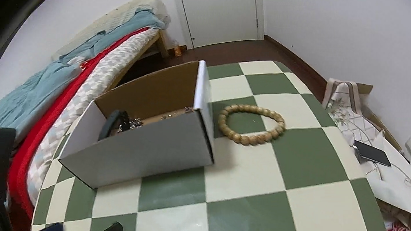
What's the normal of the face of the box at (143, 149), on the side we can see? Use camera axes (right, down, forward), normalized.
(0.02, 0.61, -0.79)
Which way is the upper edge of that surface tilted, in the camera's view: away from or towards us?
Towards.
